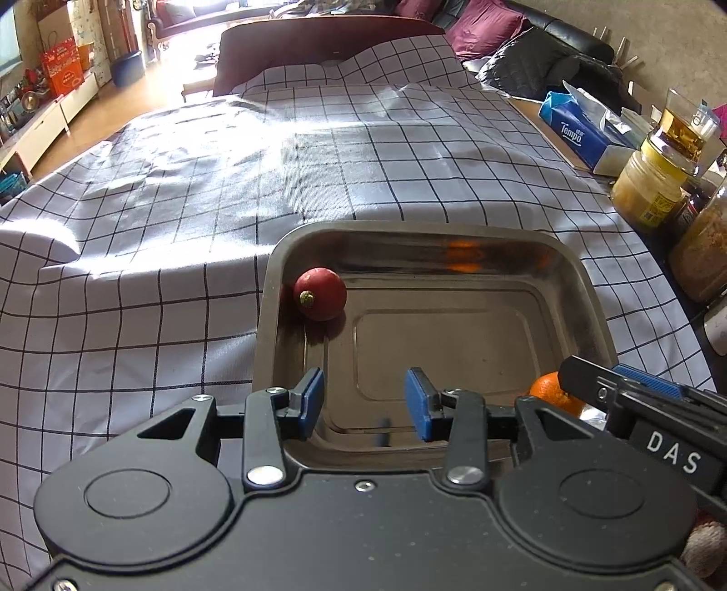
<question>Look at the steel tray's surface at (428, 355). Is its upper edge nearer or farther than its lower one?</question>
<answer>Farther.</answer>
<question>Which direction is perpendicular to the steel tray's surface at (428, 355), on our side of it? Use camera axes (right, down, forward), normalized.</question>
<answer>[0.07, -0.53, -0.84]</answer>
